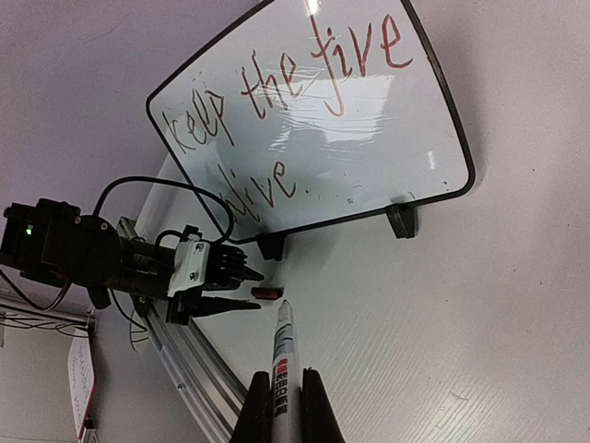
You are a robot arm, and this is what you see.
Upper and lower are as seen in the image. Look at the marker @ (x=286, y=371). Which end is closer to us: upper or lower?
Lower.
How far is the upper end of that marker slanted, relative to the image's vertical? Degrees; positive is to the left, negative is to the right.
1
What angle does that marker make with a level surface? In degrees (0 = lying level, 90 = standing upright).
44°.
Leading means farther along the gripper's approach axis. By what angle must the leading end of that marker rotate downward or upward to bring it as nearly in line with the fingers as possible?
Turn it 23° up.
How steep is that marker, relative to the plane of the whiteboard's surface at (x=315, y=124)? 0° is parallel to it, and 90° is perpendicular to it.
47°.
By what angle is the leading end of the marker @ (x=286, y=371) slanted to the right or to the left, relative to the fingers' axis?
1° left.
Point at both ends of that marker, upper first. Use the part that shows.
(x=285, y=300) and (x=287, y=442)
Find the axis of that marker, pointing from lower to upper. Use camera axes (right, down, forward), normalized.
(-0.03, -0.06, 1.00)
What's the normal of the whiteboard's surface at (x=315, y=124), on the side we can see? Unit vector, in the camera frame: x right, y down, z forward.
(-0.38, 0.60, -0.71)
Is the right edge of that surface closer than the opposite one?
Yes.
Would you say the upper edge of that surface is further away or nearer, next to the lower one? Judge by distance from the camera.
Nearer.
